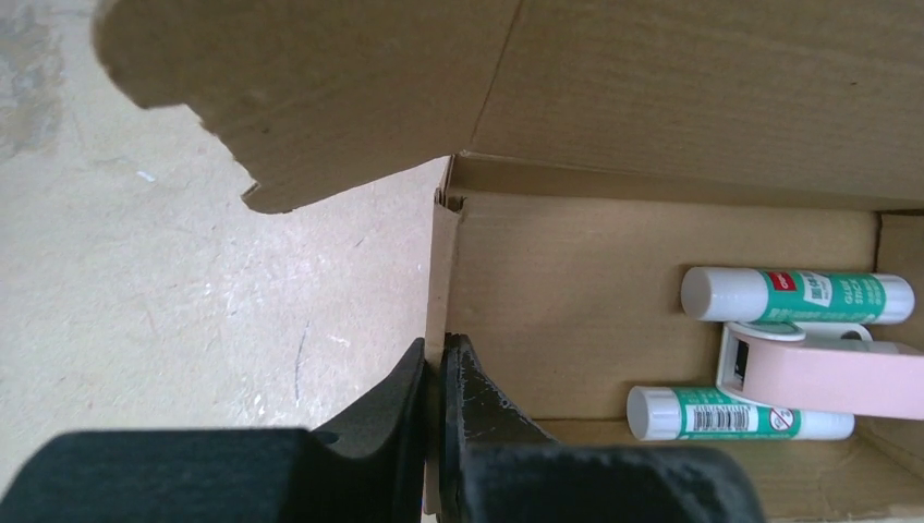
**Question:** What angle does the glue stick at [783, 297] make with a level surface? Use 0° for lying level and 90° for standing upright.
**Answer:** 1°.

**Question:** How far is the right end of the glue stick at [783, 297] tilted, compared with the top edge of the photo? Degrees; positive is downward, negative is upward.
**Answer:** 1

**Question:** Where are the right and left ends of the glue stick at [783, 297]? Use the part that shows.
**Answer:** [913, 299] and [681, 295]

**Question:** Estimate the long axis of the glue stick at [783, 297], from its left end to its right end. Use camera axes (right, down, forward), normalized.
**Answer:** x=1.00, y=0.02, z=0.01

